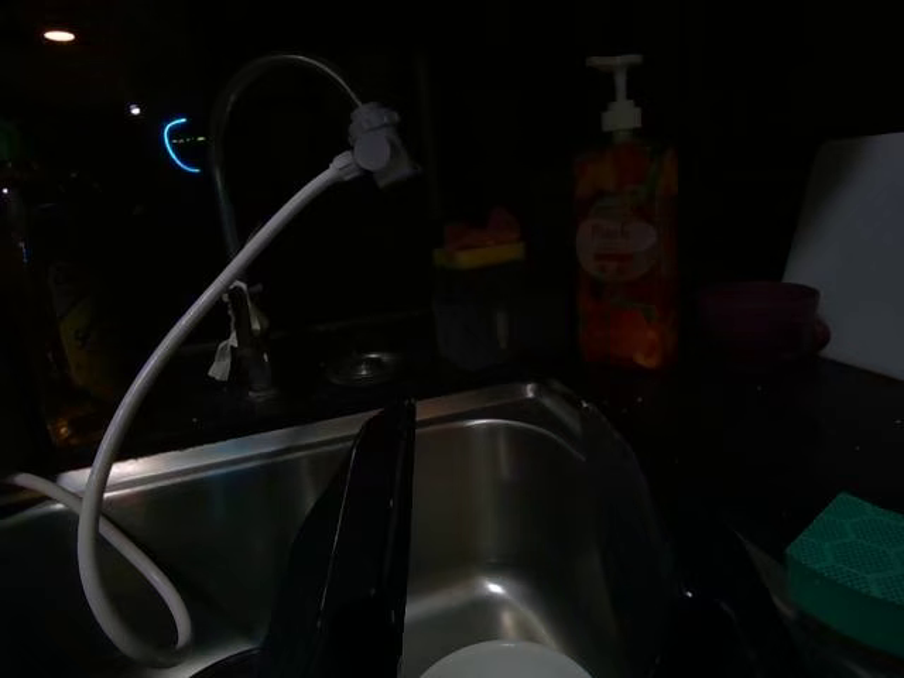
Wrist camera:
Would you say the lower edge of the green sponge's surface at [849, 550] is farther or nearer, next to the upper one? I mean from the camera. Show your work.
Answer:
Normal (right, down, forward): (-0.10, -0.95, -0.29)
Result: Nearer
